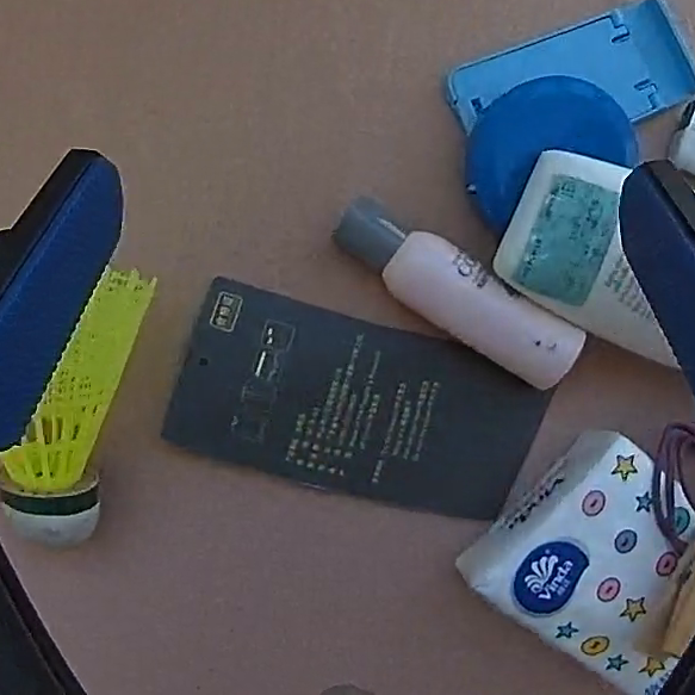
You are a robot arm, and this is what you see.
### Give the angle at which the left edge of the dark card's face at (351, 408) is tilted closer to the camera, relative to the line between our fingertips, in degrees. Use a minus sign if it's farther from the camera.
5

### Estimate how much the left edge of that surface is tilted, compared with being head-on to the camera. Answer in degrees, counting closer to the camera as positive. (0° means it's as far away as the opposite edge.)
4

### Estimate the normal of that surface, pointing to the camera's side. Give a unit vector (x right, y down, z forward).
[0.06, -0.01, -1.00]

